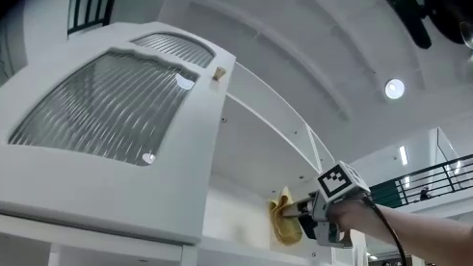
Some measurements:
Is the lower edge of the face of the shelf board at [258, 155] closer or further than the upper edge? Further
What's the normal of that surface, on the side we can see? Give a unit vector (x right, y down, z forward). [-0.04, 0.57, -0.82]
